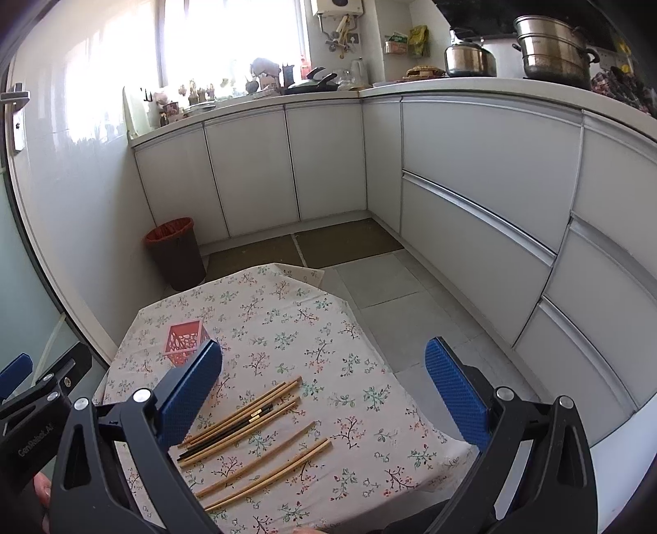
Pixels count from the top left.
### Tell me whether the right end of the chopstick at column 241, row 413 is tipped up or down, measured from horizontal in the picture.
up

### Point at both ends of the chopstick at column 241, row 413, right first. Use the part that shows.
column 300, row 376 and column 181, row 446

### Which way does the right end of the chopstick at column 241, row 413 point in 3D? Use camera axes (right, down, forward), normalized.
(0.77, -0.42, 0.48)

